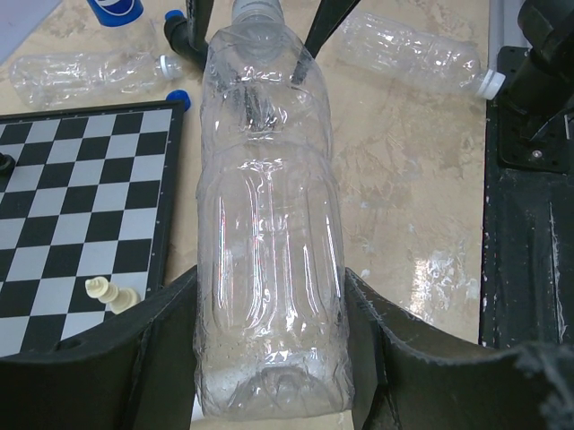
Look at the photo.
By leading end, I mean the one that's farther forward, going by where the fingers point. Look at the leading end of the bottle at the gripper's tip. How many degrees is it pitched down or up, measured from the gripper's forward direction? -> 19° up
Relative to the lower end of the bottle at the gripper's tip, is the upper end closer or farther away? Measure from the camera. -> farther away
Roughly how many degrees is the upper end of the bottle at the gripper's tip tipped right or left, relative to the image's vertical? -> 2° left
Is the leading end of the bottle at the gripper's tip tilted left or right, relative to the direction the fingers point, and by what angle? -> 3° left
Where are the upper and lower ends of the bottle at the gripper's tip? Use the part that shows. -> <262, 0> and <274, 419>
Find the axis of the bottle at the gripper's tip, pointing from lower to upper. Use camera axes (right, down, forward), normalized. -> x=-0.05, y=-0.92, z=0.39
